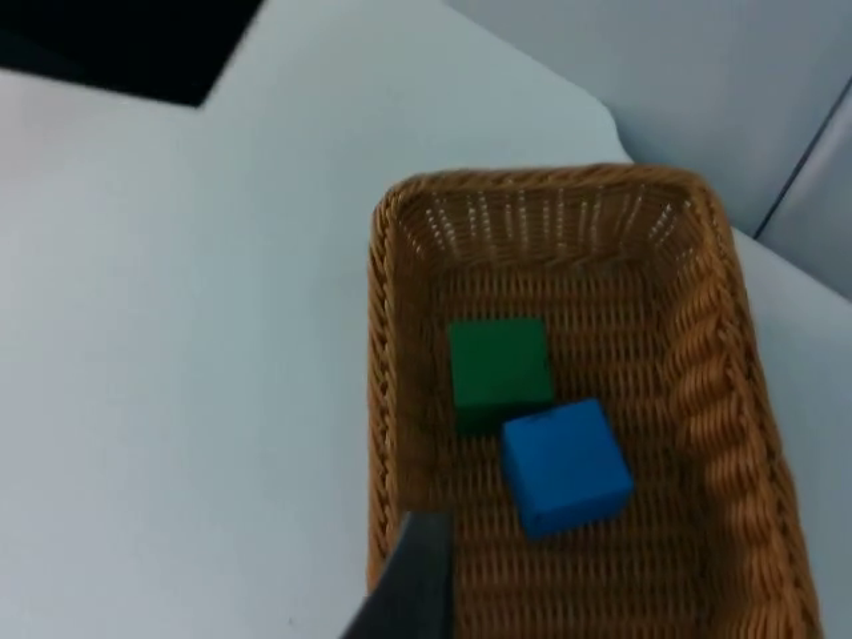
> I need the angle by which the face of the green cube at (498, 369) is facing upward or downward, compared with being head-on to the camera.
Upward by 25°.
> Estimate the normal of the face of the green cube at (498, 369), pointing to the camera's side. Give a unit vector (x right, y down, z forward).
x=-0.03, y=-0.47, z=-0.88
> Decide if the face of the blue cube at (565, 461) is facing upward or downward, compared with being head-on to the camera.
Upward.
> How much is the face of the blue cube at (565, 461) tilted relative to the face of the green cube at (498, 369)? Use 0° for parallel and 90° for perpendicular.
1°.
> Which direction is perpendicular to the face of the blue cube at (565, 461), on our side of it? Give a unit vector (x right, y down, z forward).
x=-0.05, y=-0.47, z=-0.88
